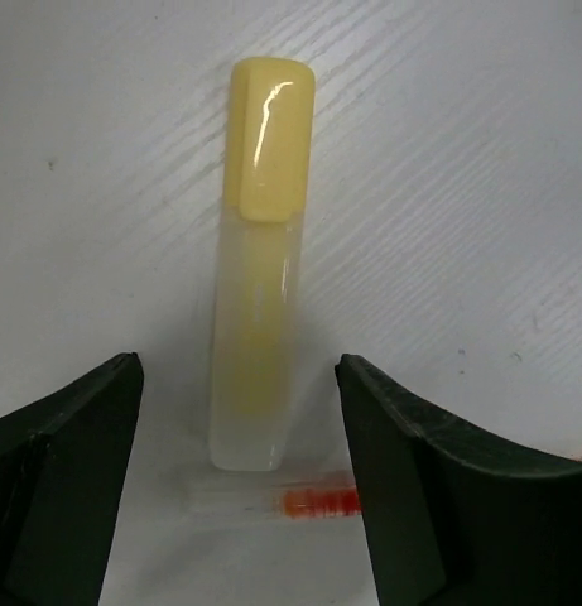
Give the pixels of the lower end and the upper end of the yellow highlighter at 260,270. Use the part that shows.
250,471 and 271,58
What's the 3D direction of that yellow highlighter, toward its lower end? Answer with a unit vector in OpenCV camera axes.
[-0.06, 0.98, 0.19]
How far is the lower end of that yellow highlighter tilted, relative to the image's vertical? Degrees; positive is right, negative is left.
-3
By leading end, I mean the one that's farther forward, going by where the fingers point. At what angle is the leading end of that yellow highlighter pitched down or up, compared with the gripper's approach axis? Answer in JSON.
{"direction": "up", "degrees": 51}
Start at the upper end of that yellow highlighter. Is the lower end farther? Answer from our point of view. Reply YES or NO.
YES
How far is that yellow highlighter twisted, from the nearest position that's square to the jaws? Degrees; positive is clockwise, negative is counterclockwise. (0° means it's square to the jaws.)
4
